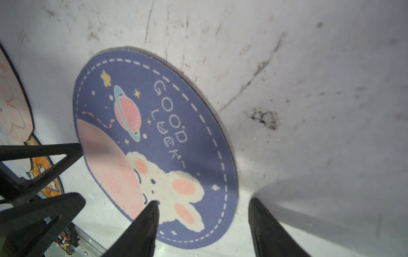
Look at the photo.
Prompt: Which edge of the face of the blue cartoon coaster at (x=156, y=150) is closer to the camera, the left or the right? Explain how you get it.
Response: Normal (right, down, forward): x=-0.39, y=0.37, z=-0.84
Result: the right edge

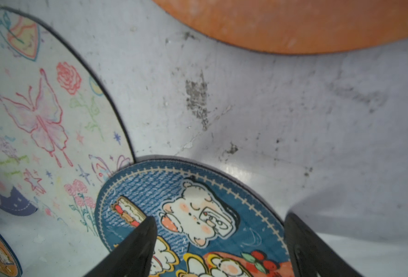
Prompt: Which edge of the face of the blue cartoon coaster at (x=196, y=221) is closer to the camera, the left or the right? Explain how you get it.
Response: Normal (right, down, forward): x=-0.34, y=0.35, z=-0.87
Result: the right edge

